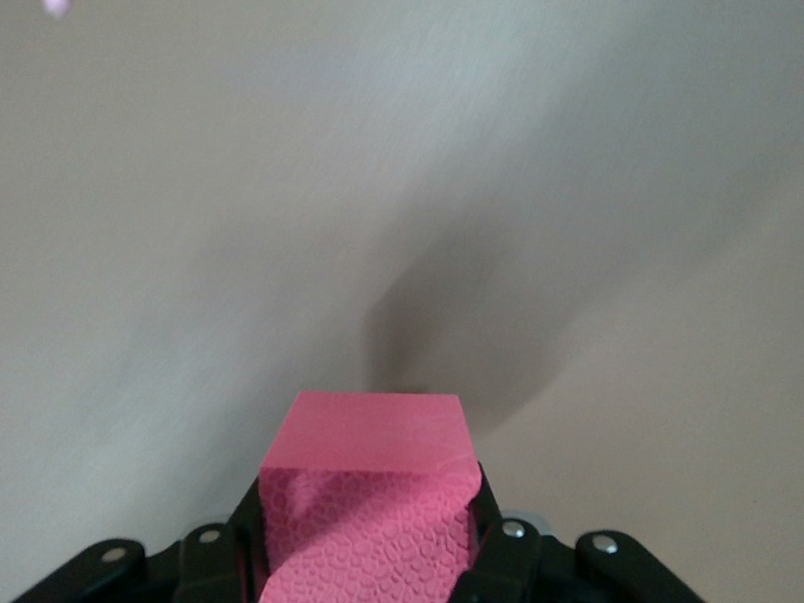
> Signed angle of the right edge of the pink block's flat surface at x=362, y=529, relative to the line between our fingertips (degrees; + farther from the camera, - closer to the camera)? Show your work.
Normal (right, down, forward): [0.04, 0.10, -0.99]
Line between the fingertips: [1.00, -0.01, 0.00]
Result: 2
